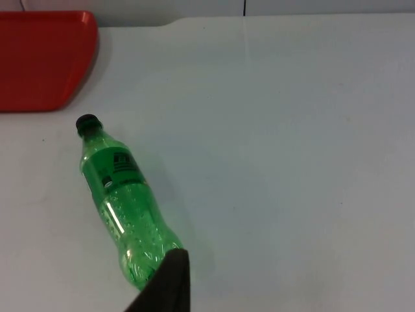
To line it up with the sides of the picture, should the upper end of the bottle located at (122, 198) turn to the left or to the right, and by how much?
Turn it 24° right.
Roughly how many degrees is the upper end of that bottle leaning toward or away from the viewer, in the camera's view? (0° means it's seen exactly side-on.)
39° away.
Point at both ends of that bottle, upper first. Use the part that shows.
(84, 115) and (158, 281)
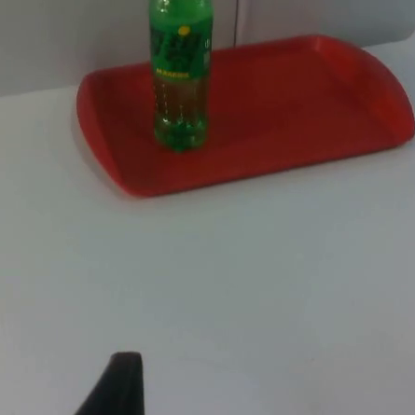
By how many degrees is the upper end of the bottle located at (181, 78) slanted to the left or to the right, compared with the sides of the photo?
1° right.
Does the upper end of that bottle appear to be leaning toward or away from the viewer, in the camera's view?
Toward.
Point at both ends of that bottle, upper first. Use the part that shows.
(182, 0) and (180, 151)
